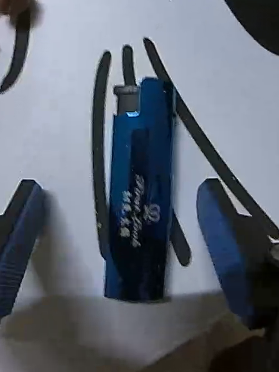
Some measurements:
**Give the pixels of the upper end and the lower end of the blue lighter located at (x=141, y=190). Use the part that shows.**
(x=145, y=77) and (x=134, y=301)

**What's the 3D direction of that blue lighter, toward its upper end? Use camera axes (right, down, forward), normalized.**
x=0.05, y=-1.00, z=0.02

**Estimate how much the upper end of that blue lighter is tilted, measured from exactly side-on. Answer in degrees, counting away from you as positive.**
1

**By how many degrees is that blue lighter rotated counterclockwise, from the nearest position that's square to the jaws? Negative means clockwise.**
-3

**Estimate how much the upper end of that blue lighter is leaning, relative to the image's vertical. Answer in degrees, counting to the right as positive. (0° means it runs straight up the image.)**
3

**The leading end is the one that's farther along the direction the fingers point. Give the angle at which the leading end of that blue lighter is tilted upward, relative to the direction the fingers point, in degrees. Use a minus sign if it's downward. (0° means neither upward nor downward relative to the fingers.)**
60

